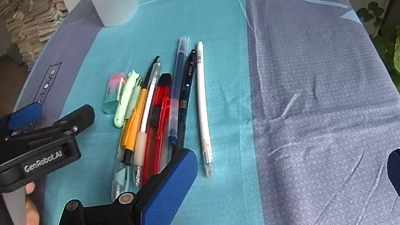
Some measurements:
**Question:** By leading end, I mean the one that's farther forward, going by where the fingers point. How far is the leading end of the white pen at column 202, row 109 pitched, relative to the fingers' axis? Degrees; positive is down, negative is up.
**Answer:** -38

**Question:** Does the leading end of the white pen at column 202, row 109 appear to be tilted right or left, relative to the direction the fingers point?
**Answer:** left

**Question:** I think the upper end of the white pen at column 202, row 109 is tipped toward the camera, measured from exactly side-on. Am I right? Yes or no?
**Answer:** no

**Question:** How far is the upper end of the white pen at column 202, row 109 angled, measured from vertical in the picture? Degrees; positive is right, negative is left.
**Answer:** -5

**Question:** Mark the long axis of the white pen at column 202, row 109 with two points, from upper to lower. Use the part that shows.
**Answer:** column 199, row 41 and column 210, row 176

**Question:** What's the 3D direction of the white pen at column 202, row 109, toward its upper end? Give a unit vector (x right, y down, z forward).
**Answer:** (-0.06, -0.83, 0.55)

